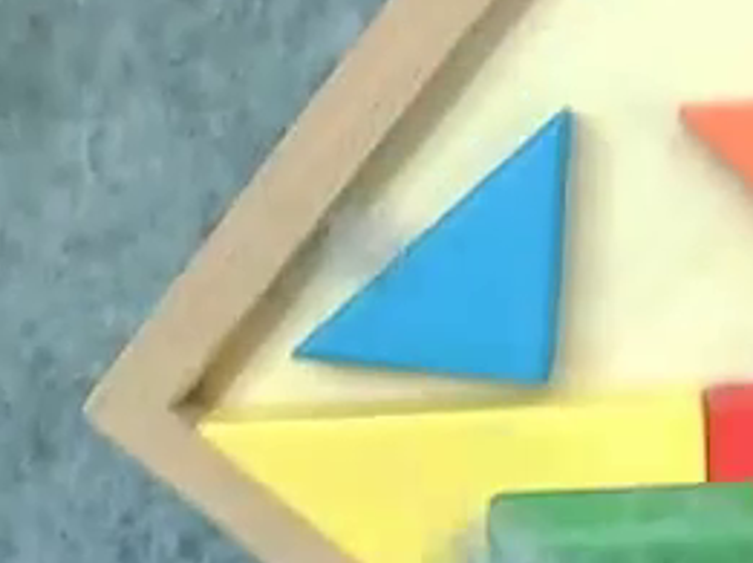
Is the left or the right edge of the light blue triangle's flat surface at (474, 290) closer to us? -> right
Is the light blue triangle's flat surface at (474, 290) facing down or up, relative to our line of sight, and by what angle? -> down by 10 degrees
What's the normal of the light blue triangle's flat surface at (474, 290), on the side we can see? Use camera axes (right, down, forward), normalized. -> (-0.24, 0.16, -0.96)
